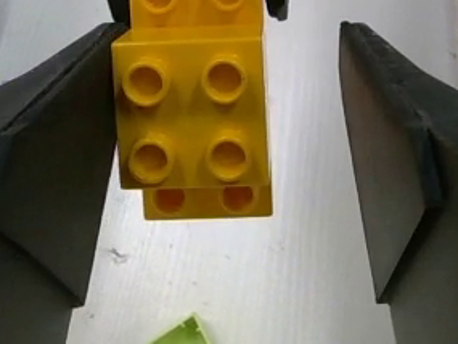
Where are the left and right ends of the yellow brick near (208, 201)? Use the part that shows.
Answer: (143, 204) and (271, 199)
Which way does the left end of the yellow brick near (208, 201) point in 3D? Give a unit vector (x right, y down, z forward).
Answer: [-1.00, 0.03, 0.07]
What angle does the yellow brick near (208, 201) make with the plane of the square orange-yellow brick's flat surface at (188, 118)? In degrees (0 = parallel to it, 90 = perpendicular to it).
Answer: 3 degrees
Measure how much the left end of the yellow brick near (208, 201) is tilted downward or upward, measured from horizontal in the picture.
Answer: 2 degrees downward
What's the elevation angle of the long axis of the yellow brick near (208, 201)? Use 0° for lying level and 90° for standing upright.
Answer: 1 degree
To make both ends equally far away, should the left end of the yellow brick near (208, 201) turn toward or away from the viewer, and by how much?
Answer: turn it 6 degrees toward the viewer
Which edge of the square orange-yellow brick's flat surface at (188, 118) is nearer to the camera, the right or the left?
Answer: the right edge
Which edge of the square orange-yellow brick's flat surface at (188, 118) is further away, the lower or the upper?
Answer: the lower edge
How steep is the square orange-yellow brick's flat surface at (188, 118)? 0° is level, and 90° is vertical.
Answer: 39 degrees
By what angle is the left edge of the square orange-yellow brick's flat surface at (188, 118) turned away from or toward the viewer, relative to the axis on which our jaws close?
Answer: 3 degrees away from the viewer
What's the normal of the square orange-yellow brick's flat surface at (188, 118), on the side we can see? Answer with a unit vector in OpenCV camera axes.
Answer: [-0.10, 0.38, -0.92]
